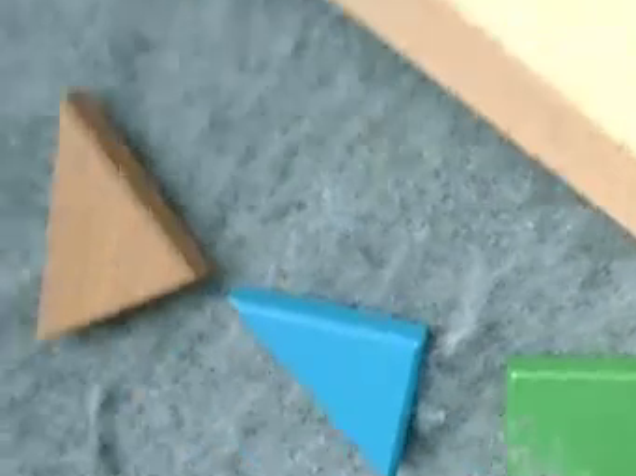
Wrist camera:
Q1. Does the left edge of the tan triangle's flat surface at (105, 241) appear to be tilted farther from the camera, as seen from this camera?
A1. Yep

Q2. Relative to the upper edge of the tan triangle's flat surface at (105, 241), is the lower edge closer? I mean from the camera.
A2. Nope

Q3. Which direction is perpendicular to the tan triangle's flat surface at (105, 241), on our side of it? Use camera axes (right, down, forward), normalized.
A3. (-0.29, 0.30, -0.91)

